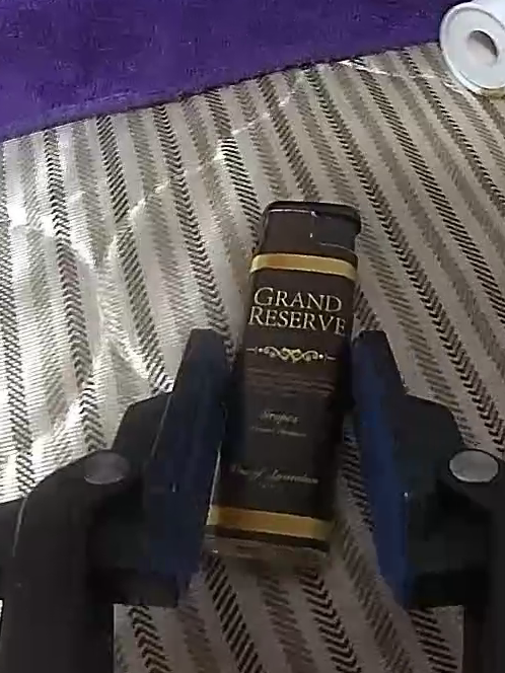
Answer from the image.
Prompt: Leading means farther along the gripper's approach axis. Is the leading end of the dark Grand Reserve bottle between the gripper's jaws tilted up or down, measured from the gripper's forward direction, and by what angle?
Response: 43° up

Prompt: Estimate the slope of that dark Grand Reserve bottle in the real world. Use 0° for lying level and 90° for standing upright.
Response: 7°

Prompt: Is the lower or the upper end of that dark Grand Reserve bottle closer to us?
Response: lower

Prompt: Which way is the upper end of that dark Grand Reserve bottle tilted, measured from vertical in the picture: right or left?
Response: right

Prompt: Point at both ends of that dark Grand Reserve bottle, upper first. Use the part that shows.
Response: x=313, y=201 and x=260, y=565

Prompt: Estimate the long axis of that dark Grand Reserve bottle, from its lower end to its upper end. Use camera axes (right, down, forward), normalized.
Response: (0.16, -0.94, 0.31)

